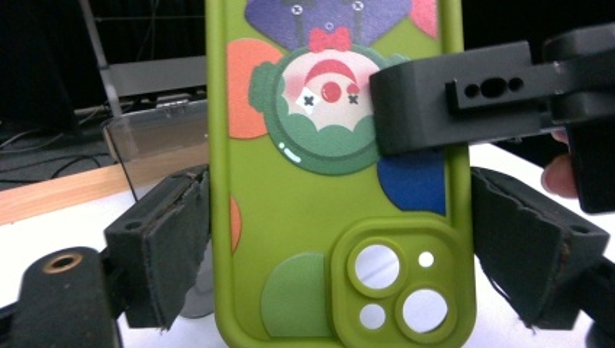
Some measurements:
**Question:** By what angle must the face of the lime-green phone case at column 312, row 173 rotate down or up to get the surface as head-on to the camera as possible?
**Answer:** Turn it 6° down

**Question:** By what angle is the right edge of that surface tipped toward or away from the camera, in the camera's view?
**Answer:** 0°

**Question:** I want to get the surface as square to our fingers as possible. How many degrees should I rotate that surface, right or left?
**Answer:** Turn it 1° right

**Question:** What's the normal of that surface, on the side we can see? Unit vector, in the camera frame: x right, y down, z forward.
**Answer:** [-0.01, -0.11, -0.99]

